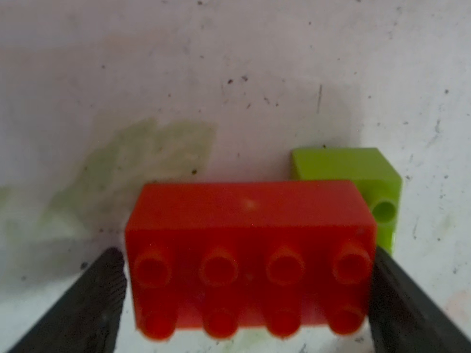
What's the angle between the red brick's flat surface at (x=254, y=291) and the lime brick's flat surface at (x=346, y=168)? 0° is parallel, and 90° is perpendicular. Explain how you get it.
Normal (right, down, forward): (0.02, 0.43, -0.90)
Other normal: (0.03, -0.83, -0.56)
Result: 81°.
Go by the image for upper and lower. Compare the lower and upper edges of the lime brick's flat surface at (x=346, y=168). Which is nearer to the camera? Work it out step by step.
Normal (right, down, forward): (0.03, -0.83, -0.56)
Result: Lower.
